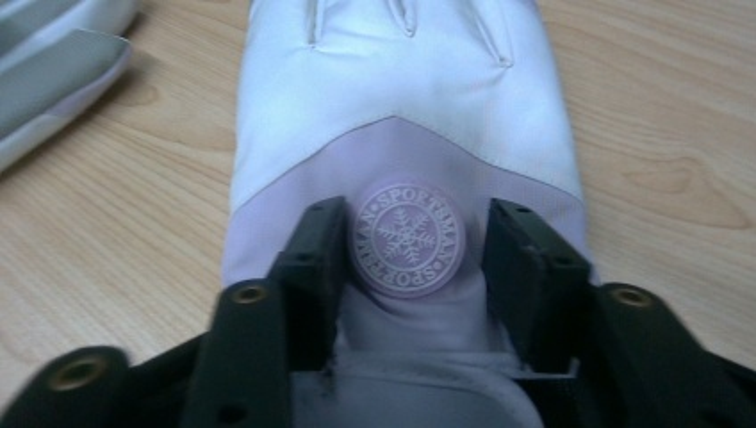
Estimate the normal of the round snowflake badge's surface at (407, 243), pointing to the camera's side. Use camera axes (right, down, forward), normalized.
[-0.07, -0.15, -0.99]
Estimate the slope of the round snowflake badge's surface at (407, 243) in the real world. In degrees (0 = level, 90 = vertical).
17°
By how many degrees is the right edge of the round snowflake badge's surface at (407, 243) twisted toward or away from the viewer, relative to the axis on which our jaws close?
5° toward the viewer
